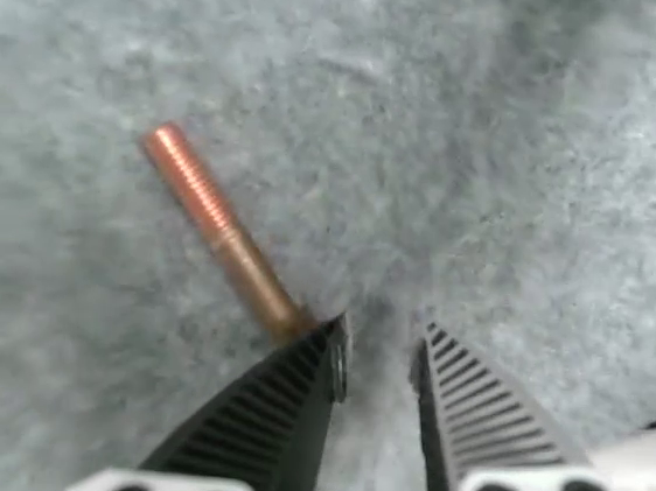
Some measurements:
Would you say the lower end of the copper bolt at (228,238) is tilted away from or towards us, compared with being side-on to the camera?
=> Away from us
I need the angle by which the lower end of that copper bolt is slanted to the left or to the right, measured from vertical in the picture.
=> To the right by 33 degrees
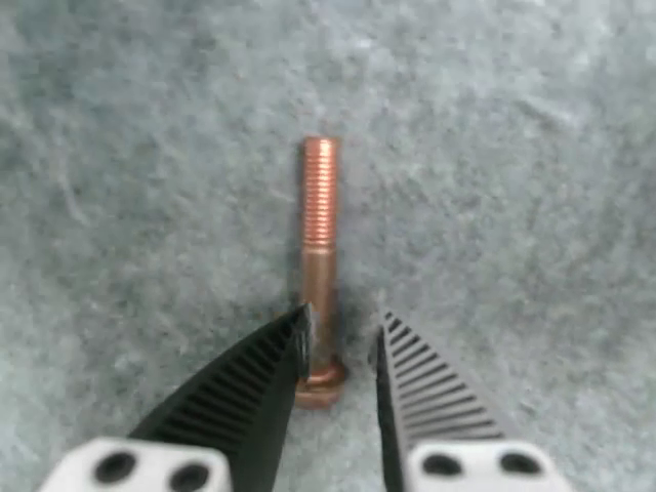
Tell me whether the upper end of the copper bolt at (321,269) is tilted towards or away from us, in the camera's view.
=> Towards us
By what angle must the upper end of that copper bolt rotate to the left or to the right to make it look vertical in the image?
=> Turn it to the right by 2 degrees
